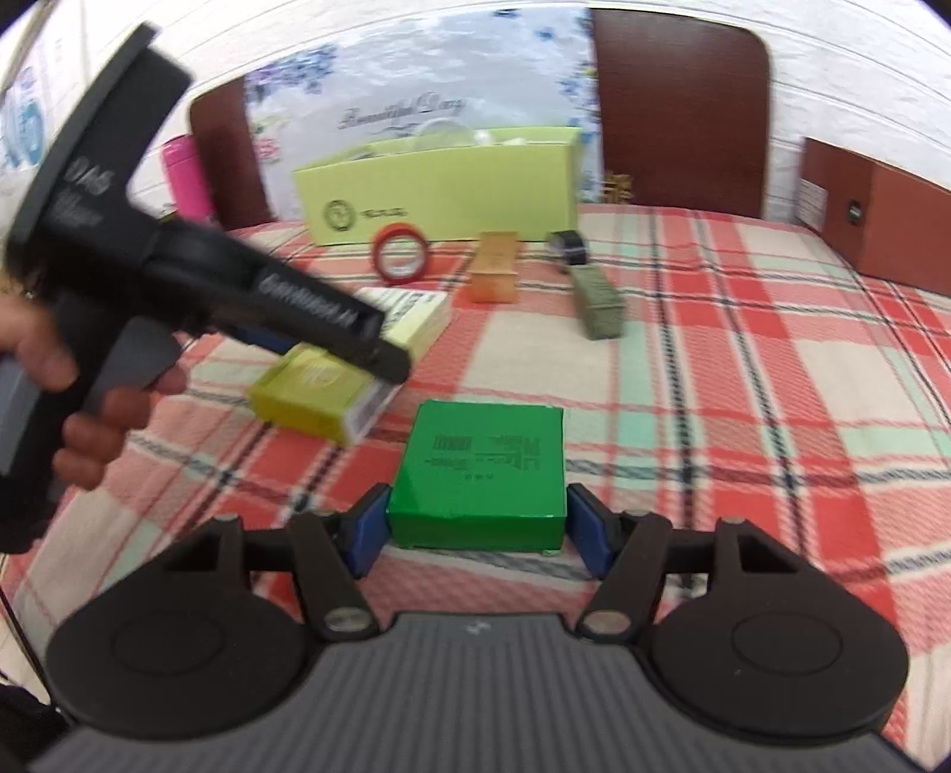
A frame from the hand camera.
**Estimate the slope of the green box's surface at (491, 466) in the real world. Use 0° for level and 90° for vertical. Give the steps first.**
Normal (right, down, forward): x=-0.05, y=-0.78, z=-0.63
Up: x=-0.09, y=-0.78, z=-0.62
Result: 2 degrees.

